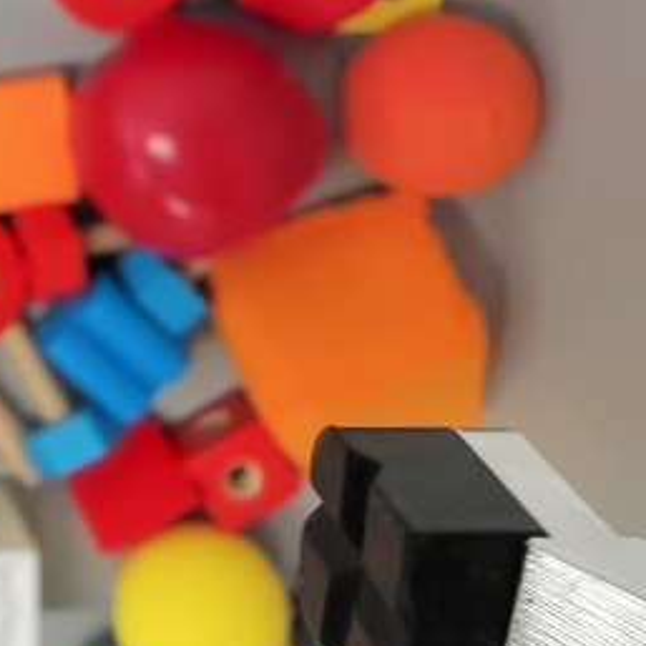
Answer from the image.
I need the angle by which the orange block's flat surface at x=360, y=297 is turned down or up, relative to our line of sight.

14 degrees up.

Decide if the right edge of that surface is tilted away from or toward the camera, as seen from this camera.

Away.

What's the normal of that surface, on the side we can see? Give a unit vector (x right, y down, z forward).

[0.18, -0.21, -0.96]

